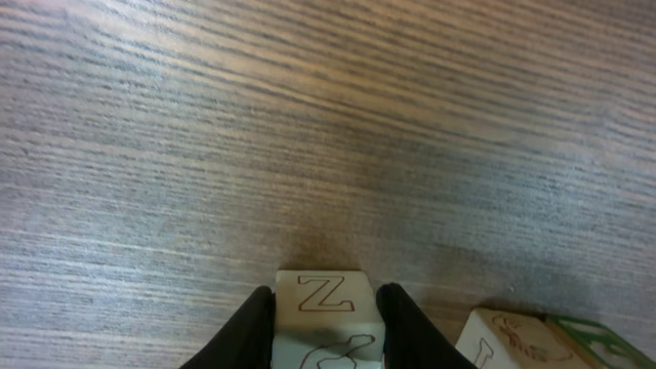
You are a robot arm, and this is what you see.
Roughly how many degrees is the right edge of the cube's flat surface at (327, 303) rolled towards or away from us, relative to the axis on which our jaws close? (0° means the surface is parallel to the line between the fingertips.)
Away from us by 2°
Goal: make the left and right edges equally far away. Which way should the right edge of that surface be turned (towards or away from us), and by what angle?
Turn it towards us by 5°
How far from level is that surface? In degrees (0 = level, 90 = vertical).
87°
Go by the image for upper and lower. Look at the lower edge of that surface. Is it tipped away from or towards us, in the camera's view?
Towards us
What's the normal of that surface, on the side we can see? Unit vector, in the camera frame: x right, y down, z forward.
[0.04, -0.98, -0.19]
